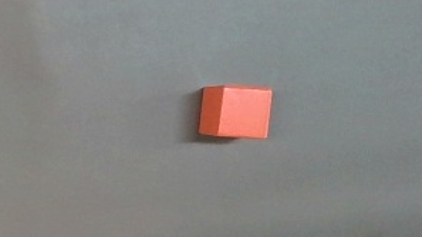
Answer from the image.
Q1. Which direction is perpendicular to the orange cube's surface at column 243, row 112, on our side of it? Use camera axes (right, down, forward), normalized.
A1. [0.39, 0.01, -0.92]

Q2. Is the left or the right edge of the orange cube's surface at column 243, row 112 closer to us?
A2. left

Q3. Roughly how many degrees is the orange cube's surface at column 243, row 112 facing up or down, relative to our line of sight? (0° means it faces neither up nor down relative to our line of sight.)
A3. 0°

